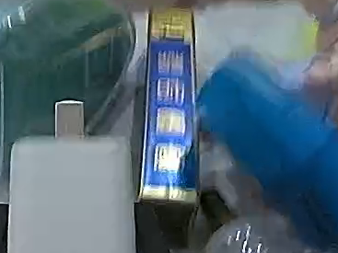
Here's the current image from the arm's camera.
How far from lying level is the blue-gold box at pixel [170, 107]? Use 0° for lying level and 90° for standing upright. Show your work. Ends: lower [168, 206]; upper [170, 8]
Axis, upper to lower (right, down, forward): (-0.01, 0.73, -0.68)
Up: (0.11, -0.67, -0.73)
Result: 0°
